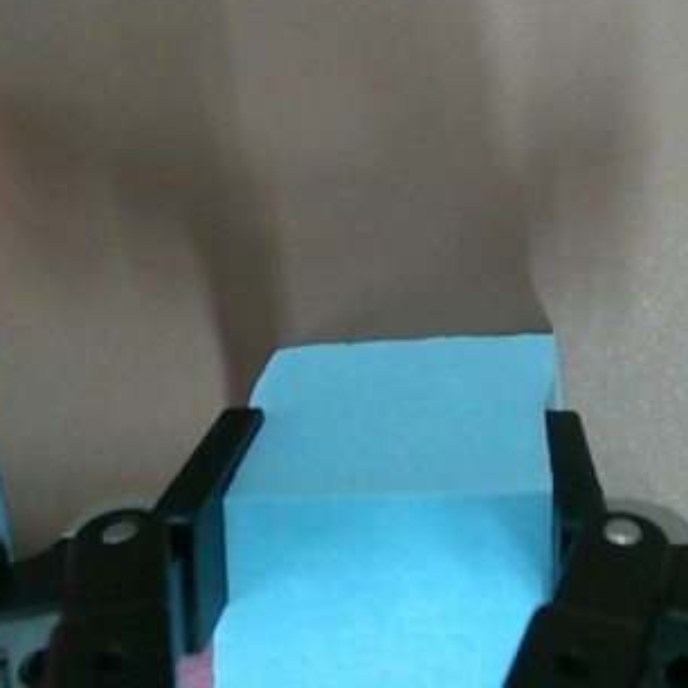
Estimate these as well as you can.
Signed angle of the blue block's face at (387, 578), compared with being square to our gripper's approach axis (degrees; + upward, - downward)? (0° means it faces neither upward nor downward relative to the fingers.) -1
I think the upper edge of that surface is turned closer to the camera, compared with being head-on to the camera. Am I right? yes
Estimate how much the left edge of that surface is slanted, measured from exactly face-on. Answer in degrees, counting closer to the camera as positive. -8
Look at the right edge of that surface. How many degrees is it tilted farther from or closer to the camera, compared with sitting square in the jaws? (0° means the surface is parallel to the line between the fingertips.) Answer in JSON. {"direction": "closer", "degrees": 3}
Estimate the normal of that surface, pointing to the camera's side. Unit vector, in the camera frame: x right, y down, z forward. [-0.17, 0.31, -0.94]
